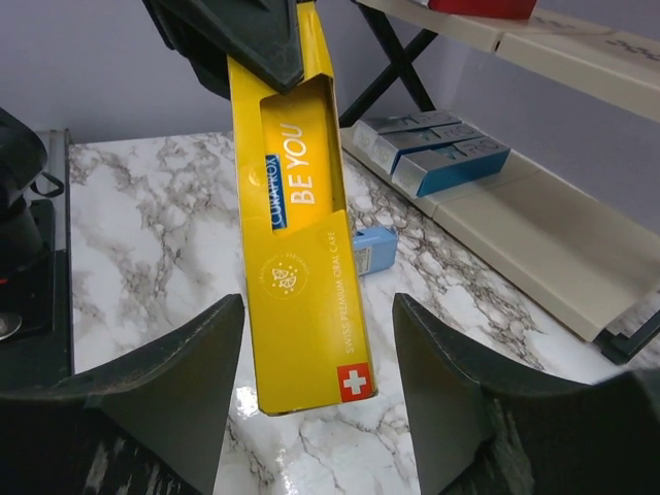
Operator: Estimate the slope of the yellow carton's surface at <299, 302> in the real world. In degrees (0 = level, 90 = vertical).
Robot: 35°
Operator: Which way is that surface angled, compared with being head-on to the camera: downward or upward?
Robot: up
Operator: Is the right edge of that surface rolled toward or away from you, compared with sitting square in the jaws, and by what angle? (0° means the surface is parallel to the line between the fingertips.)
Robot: 7° toward
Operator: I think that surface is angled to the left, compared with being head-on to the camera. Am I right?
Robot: yes
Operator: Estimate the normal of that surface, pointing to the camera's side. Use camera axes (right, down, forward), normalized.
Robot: [-0.13, -0.31, -0.94]
